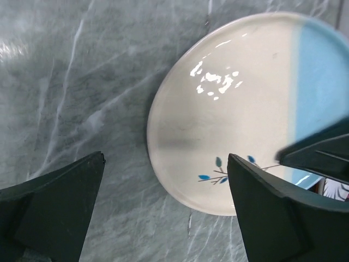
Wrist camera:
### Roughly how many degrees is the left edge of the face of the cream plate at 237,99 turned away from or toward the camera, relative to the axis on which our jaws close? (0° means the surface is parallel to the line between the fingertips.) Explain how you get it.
Normal (right, down, forward): [0.21, 0.40, -0.89]
Line between the fingertips: [1.00, 0.01, 0.00]
Result: 12 degrees toward

